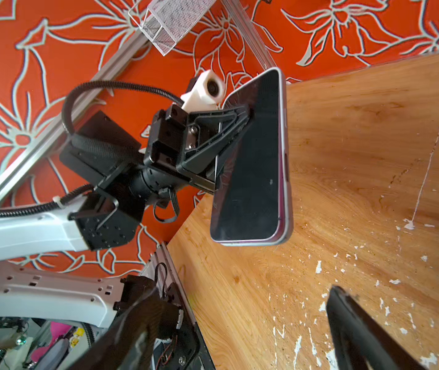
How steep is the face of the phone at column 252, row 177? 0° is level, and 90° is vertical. 18°
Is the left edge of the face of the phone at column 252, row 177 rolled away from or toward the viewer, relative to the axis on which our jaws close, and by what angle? away by 40°
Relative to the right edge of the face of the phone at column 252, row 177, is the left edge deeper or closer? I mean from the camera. deeper
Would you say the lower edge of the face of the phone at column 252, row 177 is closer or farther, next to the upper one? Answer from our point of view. closer
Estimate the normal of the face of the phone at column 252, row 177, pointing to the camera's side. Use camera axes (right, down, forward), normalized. [-0.72, -0.31, -0.63]
